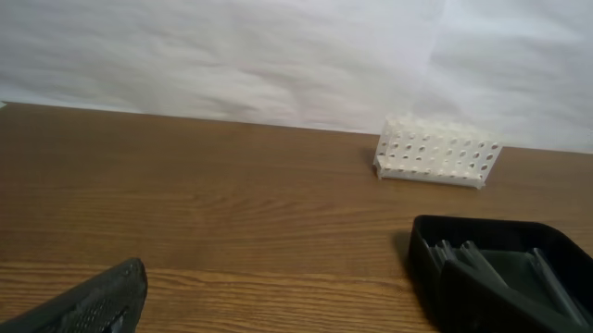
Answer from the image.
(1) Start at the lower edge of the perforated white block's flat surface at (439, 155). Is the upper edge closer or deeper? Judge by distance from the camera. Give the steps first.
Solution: Normal (right, down, forward): (0.01, 0.48, -0.88)
Result: Closer.
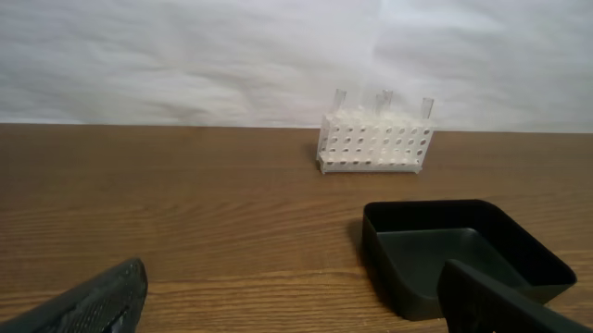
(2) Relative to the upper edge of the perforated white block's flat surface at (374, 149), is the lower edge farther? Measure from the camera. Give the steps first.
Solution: Normal (right, down, forward): (0.15, 0.49, -0.86)
Result: Yes.
